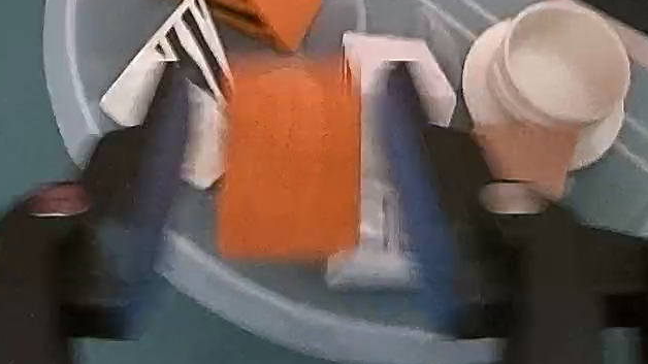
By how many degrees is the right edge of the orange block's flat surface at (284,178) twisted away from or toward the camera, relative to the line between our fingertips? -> toward by 10°
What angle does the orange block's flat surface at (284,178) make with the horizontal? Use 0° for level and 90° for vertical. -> 49°
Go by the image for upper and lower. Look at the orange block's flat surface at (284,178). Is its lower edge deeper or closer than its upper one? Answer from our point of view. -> deeper
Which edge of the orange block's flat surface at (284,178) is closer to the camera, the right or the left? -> right
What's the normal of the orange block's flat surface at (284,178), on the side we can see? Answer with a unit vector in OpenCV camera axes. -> x=-0.11, y=0.39, z=-0.91
